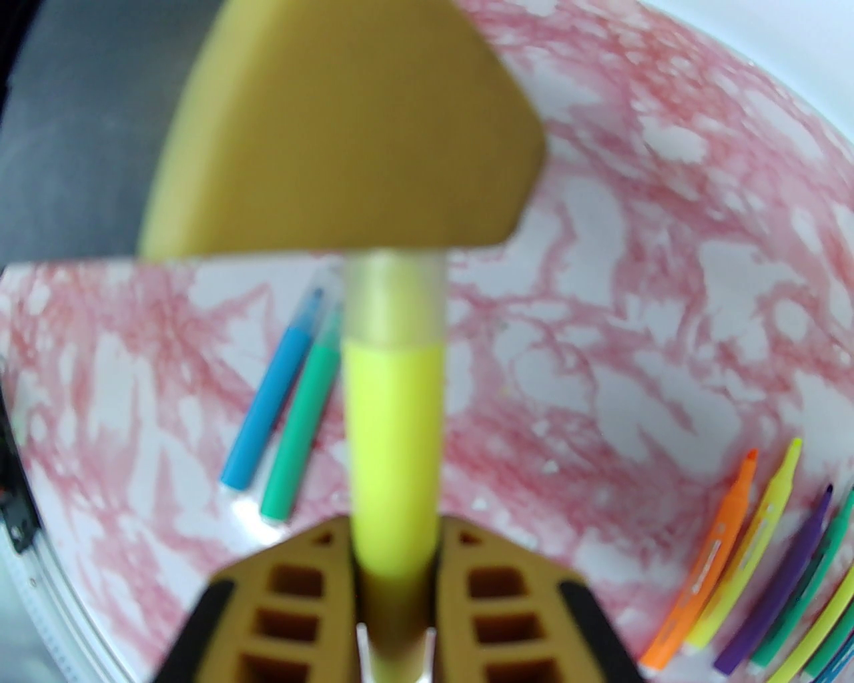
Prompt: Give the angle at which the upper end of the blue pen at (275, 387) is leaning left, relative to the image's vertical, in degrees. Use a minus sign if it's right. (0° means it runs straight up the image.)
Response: -24

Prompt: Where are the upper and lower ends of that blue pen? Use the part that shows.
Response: (324, 285) and (231, 489)

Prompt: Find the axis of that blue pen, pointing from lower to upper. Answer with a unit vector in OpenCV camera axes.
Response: x=0.38, y=-0.90, z=0.24

